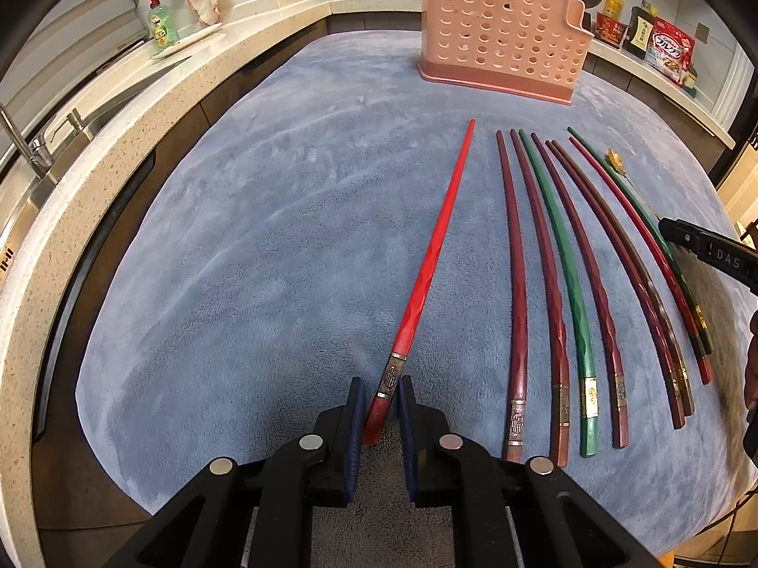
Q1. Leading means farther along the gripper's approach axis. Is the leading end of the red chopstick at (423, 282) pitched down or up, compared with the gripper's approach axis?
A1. up

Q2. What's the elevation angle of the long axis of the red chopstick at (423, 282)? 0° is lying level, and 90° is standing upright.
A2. 0 degrees

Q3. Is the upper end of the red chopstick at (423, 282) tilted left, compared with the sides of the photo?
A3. nope

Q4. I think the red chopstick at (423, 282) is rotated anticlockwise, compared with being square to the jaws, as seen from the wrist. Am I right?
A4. nope

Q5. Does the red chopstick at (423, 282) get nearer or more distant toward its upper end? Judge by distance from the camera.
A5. more distant

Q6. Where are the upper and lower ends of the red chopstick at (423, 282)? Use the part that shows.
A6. (472, 119) and (366, 444)

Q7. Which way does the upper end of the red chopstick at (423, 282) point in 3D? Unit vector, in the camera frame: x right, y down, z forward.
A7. x=0.34, y=-0.84, z=0.43

